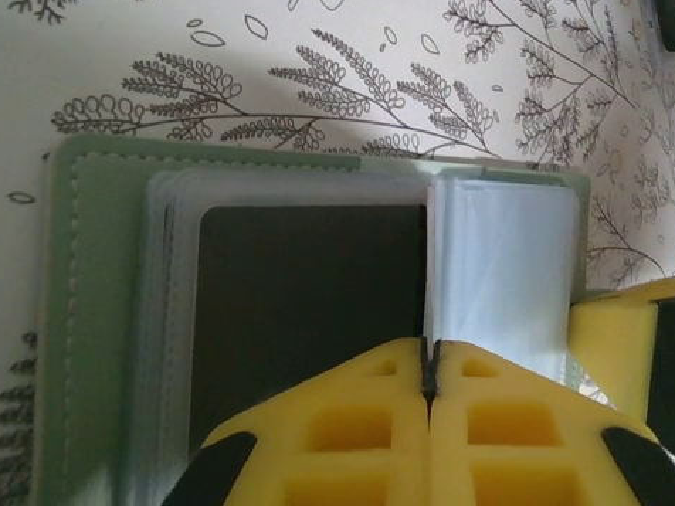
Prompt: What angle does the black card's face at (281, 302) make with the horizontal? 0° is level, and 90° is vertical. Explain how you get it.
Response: Normal (right, down, forward): [0.49, 0.12, -0.86]
Up: [0.59, 0.16, -0.79]
Result: 7°

